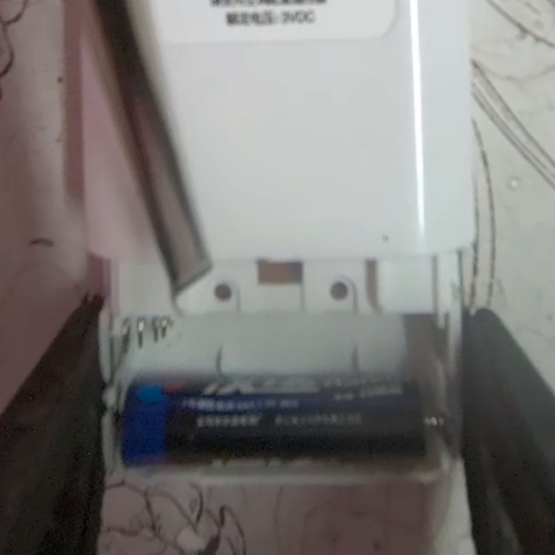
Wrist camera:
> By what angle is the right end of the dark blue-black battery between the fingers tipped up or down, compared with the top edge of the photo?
0°
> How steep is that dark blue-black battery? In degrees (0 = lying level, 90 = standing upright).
2°
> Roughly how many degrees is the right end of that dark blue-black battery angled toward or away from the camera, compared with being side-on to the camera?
0°
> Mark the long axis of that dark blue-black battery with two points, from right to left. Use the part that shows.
(425, 421) and (119, 421)
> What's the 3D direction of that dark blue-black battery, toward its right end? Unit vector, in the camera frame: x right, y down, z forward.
x=1.00, y=0.00, z=0.00
